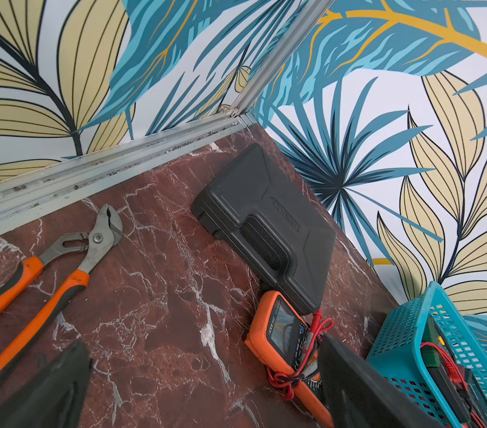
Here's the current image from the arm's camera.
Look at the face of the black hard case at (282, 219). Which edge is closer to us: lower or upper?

lower

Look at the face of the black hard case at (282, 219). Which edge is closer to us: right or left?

left

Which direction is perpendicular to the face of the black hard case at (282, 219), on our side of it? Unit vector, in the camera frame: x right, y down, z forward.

(0.61, -0.44, -0.65)

